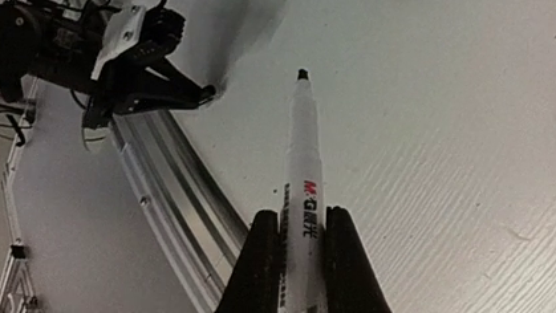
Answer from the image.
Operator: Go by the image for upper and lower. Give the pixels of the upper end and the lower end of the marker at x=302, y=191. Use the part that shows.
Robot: x=306, y=70 and x=299, y=312
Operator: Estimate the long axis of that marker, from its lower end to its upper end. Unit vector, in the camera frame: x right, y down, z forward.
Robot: [0.06, -0.73, 0.68]
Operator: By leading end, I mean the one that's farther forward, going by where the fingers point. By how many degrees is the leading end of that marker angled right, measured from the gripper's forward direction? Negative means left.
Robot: 1
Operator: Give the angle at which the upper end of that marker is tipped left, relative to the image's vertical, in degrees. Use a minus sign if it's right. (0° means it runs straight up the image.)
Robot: -2
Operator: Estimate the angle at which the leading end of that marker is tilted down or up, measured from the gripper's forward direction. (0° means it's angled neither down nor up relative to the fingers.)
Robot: 1 deg up
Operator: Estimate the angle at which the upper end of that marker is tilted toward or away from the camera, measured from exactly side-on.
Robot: 42 deg away from the camera
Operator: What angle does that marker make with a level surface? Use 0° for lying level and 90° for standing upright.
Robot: 29 deg
